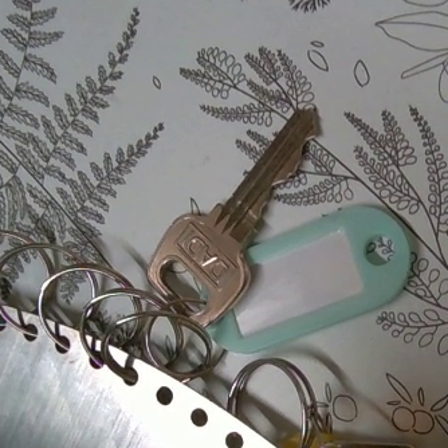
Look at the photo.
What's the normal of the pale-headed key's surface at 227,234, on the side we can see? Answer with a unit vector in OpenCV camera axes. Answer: (-0.47, -0.12, -0.88)
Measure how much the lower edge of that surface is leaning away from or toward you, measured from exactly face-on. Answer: 7 degrees toward me
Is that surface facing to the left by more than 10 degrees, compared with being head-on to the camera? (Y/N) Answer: Y
